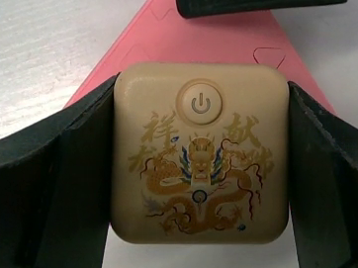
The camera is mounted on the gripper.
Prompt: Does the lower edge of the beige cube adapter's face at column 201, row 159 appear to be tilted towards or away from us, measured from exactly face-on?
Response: Away from us

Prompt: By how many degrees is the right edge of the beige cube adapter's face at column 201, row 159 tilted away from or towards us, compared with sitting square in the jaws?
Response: 1 degree away from us

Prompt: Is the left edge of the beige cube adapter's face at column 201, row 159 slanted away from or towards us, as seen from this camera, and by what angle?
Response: 2 degrees away from us

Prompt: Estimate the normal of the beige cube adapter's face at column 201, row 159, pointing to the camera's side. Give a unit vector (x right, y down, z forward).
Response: x=-0.10, y=0.10, z=-0.99

